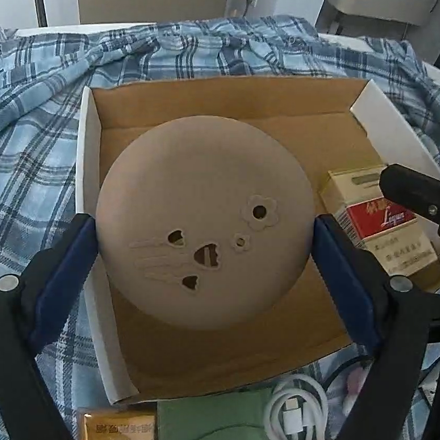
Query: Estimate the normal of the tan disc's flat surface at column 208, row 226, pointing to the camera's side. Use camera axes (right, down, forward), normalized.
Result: (0.15, 0.05, -0.99)
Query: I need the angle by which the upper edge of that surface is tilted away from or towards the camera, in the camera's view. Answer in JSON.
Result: {"direction": "towards", "degrees": 4}
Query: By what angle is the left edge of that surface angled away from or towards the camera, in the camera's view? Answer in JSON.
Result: {"direction": "towards", "degrees": 6}
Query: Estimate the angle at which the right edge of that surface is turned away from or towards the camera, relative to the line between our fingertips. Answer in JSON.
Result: {"direction": "away", "degrees": 5}
